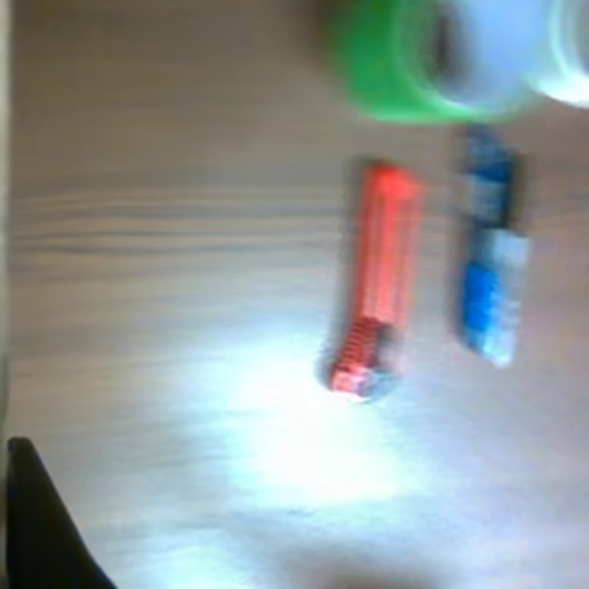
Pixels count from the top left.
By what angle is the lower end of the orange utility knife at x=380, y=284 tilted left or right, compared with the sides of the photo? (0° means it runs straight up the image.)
9° left
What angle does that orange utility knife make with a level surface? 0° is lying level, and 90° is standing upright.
0°
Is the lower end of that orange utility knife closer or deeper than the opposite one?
deeper
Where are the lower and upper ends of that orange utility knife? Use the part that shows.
x=362, y=401 and x=397, y=165
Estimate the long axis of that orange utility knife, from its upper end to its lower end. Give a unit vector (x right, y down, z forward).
[-0.13, 0.98, 0.18]
